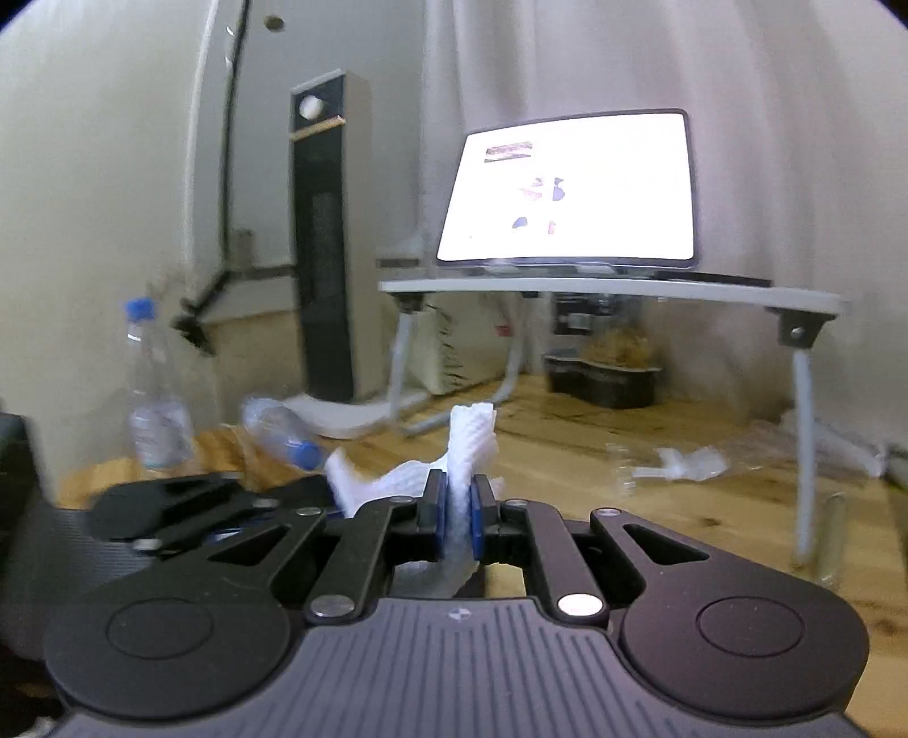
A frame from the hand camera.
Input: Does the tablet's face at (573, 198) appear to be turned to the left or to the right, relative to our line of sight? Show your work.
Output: Normal (right, down, forward): [-0.52, -0.21, -0.83]
Result: Left.
